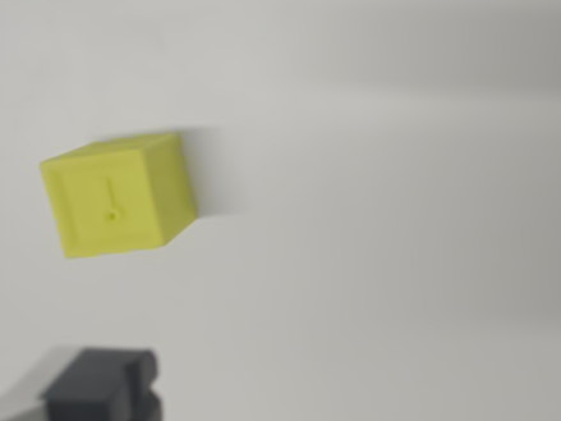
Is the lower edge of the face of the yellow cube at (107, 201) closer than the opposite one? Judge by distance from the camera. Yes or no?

no

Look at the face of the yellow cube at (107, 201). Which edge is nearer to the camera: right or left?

the right edge

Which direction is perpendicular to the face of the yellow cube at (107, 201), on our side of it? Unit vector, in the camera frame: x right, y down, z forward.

x=-0.20, y=0.24, z=-0.95

